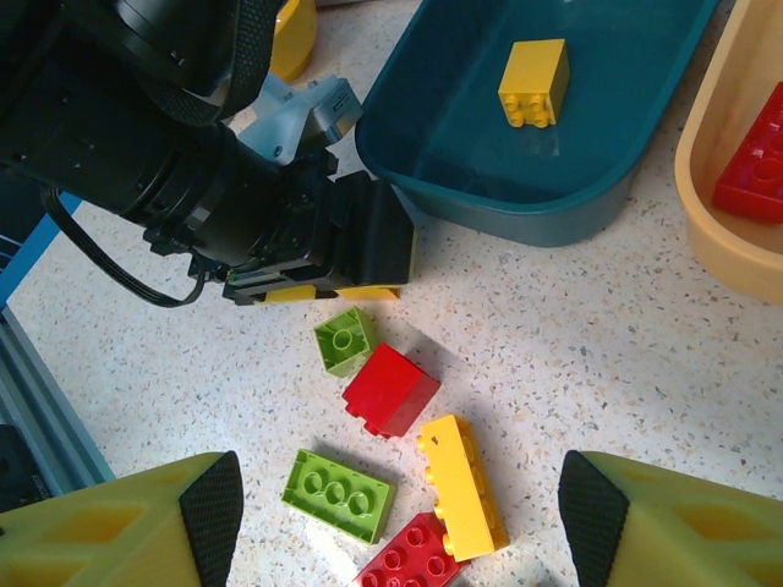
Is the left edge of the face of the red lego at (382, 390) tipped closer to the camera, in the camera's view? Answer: no
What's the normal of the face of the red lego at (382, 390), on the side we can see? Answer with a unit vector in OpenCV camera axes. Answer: [-0.40, -0.36, -0.84]
